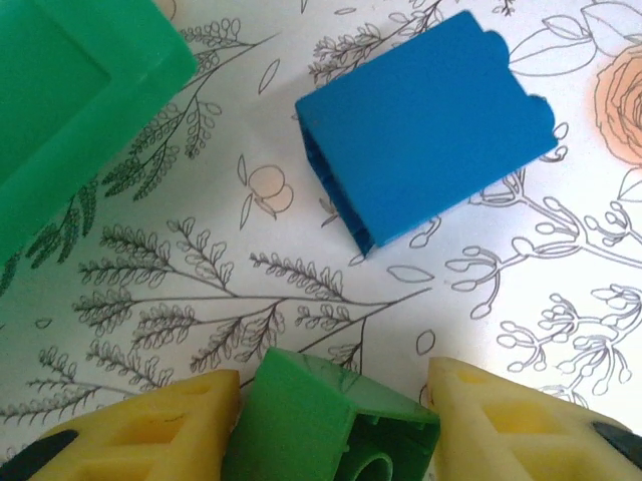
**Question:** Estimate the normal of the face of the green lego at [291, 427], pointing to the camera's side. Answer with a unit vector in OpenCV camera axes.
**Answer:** x=-0.65, y=-0.31, z=-0.70

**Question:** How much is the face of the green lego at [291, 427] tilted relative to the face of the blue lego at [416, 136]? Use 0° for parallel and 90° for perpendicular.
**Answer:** 41°

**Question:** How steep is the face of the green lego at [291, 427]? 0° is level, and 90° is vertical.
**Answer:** 41°

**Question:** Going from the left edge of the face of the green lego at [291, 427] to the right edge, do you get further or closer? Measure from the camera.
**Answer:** Closer

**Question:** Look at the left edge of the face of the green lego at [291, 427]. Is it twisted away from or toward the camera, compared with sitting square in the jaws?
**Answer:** Away from the camera

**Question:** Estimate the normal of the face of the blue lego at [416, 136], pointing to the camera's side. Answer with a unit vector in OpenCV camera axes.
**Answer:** x=-0.05, y=-0.11, z=-0.99

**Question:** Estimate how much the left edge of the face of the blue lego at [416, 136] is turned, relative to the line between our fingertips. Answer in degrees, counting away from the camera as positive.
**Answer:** 2

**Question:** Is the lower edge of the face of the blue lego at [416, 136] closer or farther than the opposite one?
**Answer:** Closer

